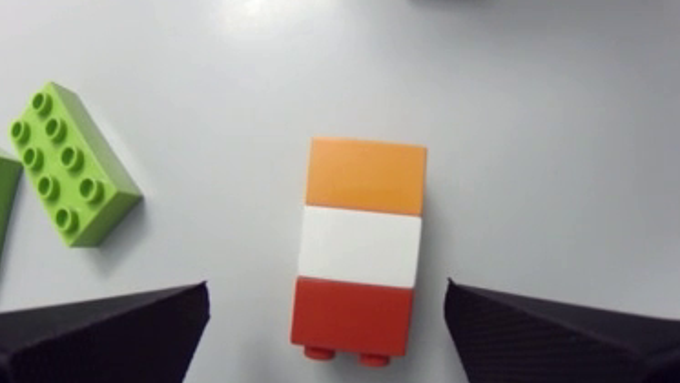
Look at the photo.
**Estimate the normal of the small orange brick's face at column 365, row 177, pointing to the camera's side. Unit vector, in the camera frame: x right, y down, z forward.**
(-0.07, -0.09, -0.99)

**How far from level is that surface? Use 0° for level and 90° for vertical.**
0°

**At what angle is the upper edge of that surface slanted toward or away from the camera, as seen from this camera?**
7° away

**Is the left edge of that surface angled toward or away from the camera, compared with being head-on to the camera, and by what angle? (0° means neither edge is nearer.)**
0°

